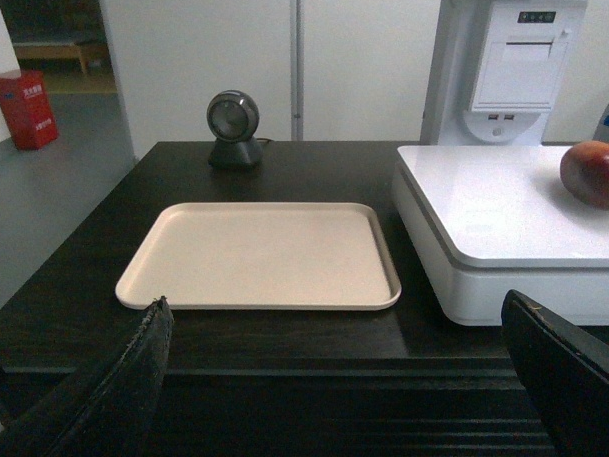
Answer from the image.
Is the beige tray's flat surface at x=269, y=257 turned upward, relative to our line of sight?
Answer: yep
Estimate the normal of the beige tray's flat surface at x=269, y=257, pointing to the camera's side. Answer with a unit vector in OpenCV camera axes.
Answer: [-0.01, -0.86, -0.51]
